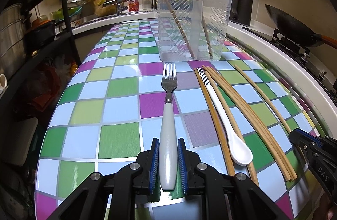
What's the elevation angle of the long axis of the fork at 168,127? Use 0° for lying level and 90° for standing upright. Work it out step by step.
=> Ends: upper 169,63; lower 166,191
Axis, lower to upper (right, down, forward): x=0.02, y=-0.68, z=0.73
Up: x=0.03, y=-0.66, z=-0.75
Result: 5 deg
